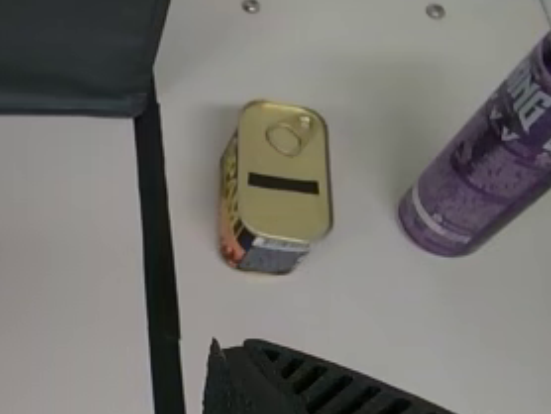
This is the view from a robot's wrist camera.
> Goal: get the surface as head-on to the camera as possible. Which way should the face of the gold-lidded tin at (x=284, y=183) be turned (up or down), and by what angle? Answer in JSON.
{"turn": "down", "degrees": 36}
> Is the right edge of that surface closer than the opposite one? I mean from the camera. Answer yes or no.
no
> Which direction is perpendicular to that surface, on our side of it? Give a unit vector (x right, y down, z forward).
(0.32, -0.53, -0.78)
